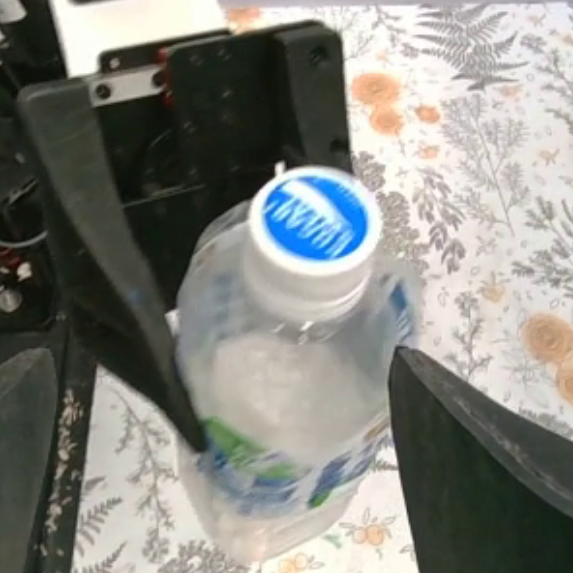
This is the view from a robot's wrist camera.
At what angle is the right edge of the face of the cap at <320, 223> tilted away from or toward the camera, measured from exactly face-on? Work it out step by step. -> Normal (right, down, forward): [0.03, -0.47, -0.88]
Result: Away by 4°.
